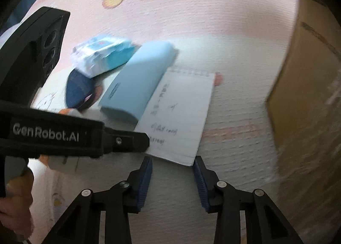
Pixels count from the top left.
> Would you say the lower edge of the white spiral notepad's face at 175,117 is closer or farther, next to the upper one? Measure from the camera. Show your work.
Normal (right, down, forward): x=-0.11, y=-0.51, z=-0.85
Result: closer
